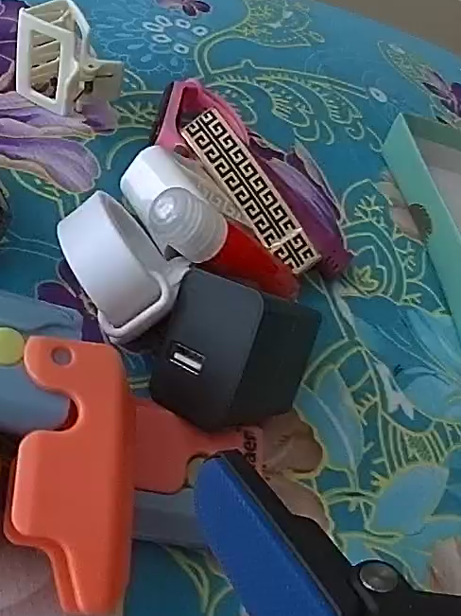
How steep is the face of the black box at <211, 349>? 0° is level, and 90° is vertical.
60°

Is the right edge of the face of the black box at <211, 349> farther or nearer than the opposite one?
Nearer

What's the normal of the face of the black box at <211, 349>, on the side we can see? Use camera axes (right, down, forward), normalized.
(-0.49, -0.06, -0.87)

